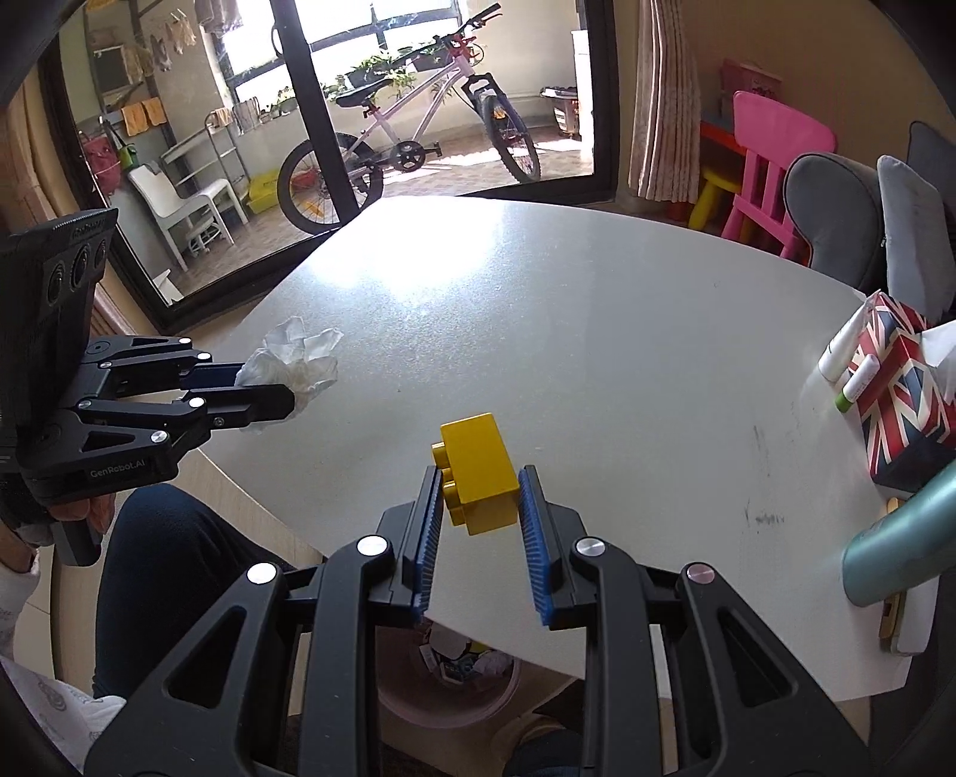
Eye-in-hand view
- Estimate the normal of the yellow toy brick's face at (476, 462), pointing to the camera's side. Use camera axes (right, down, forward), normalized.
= x=-0.12, y=-0.56, z=-0.82
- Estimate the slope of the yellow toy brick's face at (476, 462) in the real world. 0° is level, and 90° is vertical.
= 4°
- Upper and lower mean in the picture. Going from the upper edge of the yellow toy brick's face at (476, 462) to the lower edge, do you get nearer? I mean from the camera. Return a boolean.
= true
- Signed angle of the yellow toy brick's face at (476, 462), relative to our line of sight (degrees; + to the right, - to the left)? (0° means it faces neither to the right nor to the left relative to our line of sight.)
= -8
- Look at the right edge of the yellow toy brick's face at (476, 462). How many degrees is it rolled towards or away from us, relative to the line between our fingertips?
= 7° towards
